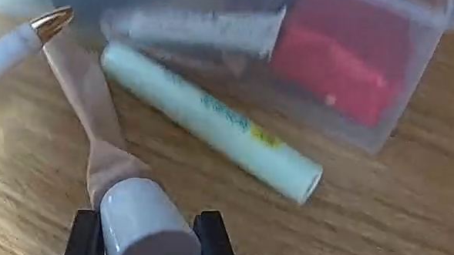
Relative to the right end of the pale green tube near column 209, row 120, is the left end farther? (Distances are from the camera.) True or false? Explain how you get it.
Ends: left column 103, row 50; right column 314, row 191
Axis, right to left (right, down, forward): x=-0.77, y=-0.51, z=0.39
Result: true
